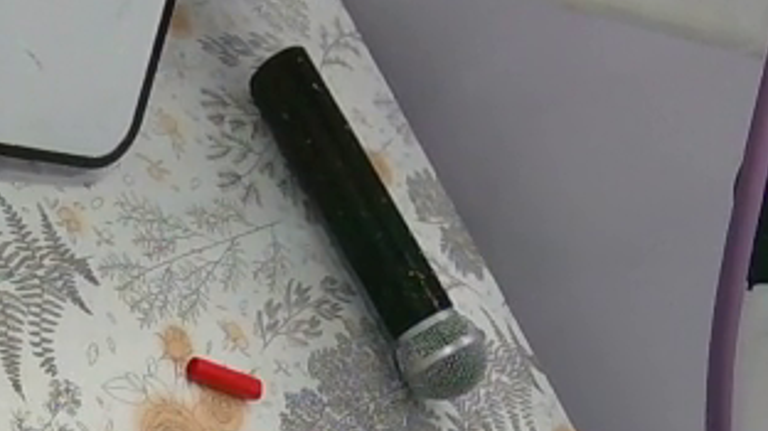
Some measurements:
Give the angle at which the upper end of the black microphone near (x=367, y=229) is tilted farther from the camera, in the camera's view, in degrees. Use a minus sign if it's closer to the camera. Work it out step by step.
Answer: Ends: upper (x=268, y=60); lower (x=463, y=394)
Axis, lower to upper (right, down, forward): [-0.51, -0.83, 0.23]
Result: 13
